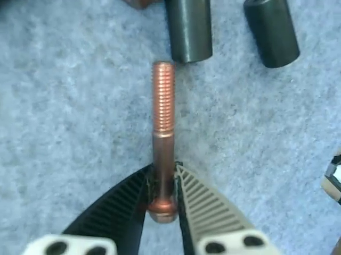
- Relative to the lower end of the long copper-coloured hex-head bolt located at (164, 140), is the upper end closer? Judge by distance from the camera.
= Yes
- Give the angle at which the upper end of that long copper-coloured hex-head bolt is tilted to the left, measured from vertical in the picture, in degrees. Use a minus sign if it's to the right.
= 0
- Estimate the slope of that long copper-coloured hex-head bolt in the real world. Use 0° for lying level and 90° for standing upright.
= 6 degrees
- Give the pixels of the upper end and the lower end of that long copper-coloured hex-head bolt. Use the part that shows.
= (163, 61) and (164, 222)
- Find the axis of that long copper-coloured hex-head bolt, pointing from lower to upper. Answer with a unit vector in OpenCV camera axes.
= [0.00, -0.93, -0.36]
